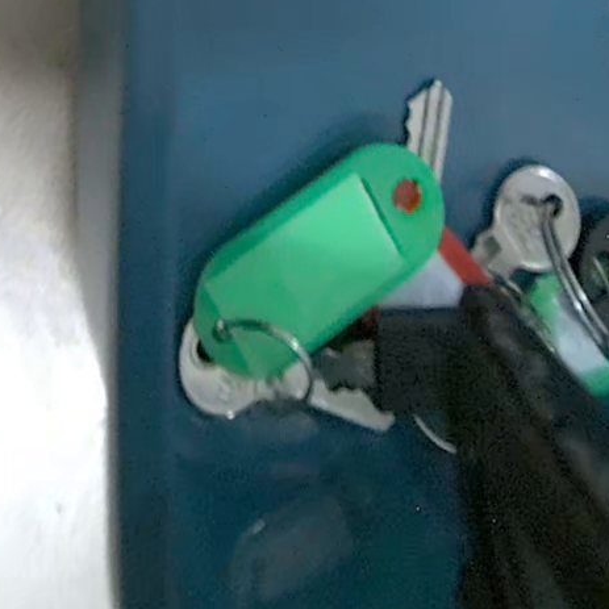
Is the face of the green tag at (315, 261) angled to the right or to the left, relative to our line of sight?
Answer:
to the right
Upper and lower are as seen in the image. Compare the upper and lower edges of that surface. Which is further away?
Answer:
the lower edge
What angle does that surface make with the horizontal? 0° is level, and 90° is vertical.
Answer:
6°
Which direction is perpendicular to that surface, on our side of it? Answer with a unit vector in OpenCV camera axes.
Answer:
[0.34, 0.40, -0.85]
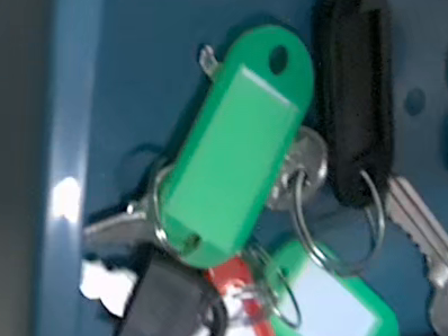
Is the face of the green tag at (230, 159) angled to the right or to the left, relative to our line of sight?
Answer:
to the right
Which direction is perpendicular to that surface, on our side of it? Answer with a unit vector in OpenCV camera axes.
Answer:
[0.49, 0.09, -0.87]
